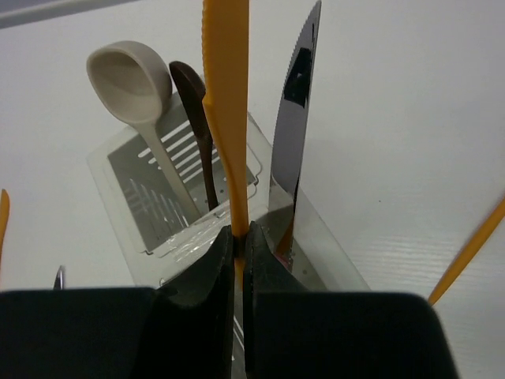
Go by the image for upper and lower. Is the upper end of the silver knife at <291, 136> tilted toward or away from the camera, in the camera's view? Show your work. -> Ends: upper <311, 0>; lower <274, 254>
Axis, lower to upper (right, down, forward): x=0.06, y=-0.81, z=-0.59
Result: toward the camera
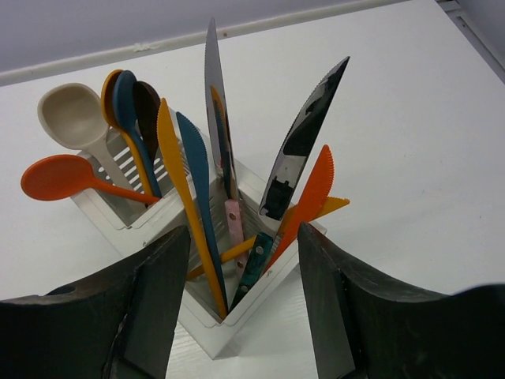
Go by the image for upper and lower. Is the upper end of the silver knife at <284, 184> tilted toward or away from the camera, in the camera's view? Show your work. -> Ends: upper <336, 52>; lower <234, 311>
Axis, lower to upper (right, down, forward): x=0.25, y=-0.79, z=-0.56
Result: toward the camera
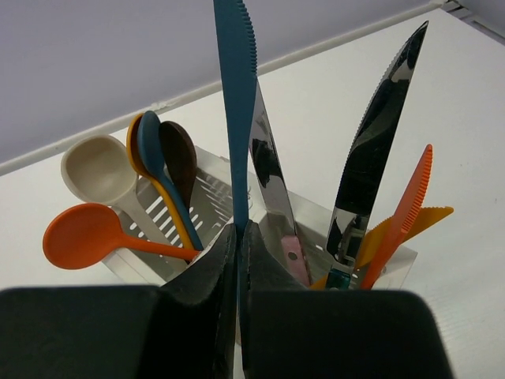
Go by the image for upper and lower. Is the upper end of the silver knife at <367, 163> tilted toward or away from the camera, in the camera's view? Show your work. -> Ends: upper <412, 20>; lower <328, 287>
Axis, lower to upper (right, down, forward): x=0.10, y=-0.86, z=-0.49
Result: toward the camera
